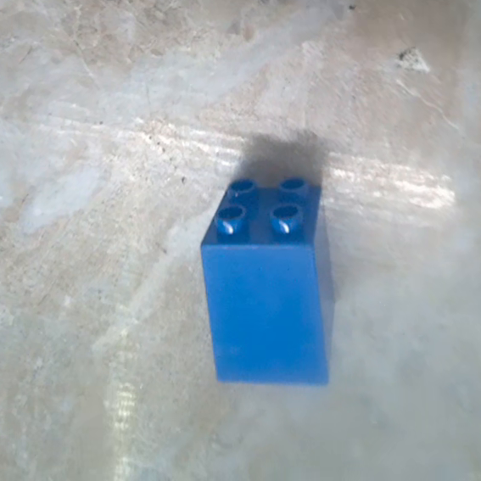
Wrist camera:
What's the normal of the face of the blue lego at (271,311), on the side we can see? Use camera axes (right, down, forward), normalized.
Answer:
(-0.19, 0.51, -0.84)
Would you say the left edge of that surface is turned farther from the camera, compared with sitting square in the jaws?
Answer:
Yes.
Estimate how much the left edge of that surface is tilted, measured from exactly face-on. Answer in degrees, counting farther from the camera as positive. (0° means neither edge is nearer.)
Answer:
10
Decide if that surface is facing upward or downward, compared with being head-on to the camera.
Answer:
Down.
